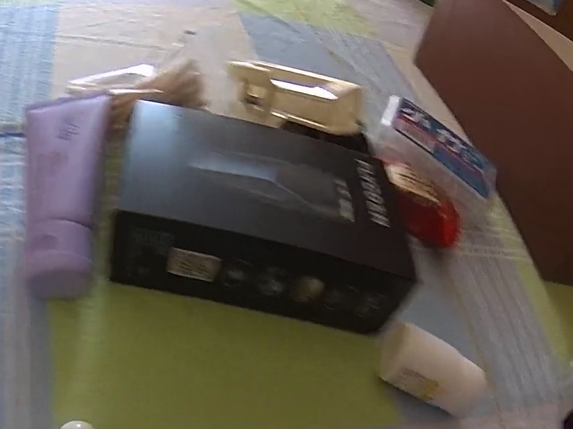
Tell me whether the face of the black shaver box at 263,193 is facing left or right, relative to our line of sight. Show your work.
Normal (right, down, forward): x=0.34, y=-0.67, z=-0.66
Result: right
